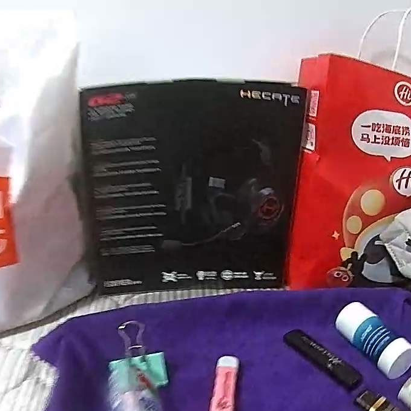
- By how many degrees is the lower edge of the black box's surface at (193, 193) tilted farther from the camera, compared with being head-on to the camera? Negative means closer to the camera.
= 14
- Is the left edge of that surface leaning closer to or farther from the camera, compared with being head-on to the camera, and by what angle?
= closer by 2 deg
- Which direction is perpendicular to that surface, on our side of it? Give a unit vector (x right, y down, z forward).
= x=0.07, y=0.28, z=-0.96
